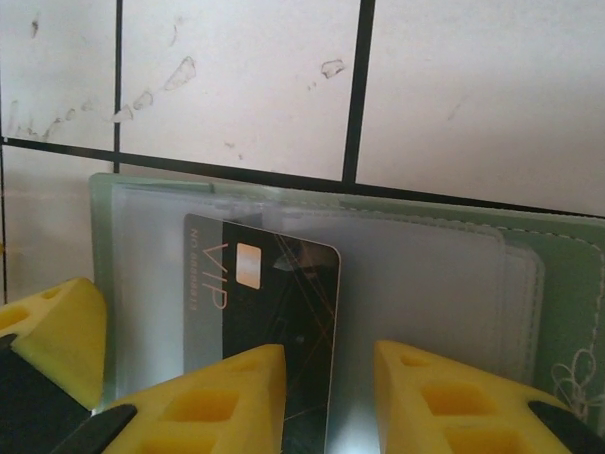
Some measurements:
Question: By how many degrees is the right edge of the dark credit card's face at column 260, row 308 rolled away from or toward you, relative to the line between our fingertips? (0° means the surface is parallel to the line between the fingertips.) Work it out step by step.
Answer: Normal (right, down, forward): (-0.56, 0.13, -0.82)
Line between the fingertips: (1.00, -0.02, -0.06)
Result: toward by 31 degrees

